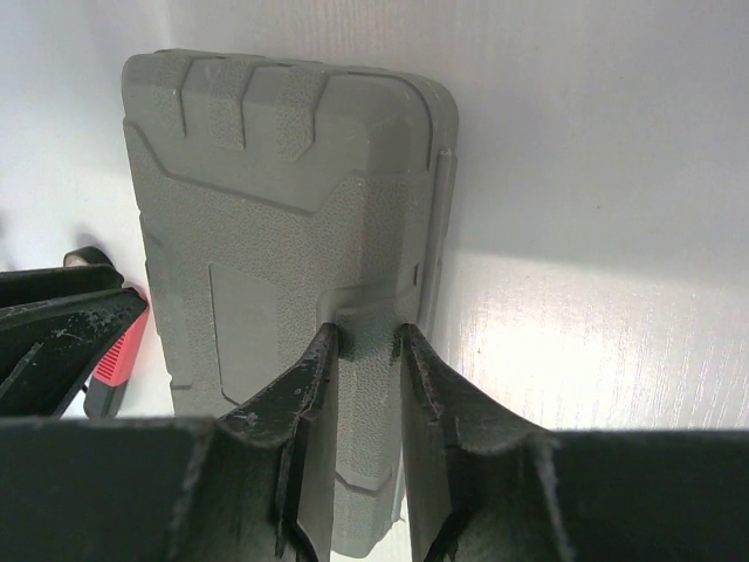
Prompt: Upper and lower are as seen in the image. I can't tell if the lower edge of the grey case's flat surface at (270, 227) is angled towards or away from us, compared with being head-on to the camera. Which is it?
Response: Away

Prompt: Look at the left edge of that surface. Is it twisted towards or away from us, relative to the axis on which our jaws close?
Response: Away

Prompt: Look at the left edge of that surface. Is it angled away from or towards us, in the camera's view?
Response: Away

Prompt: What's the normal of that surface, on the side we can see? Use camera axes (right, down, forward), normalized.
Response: x=-0.48, y=0.39, z=-0.79

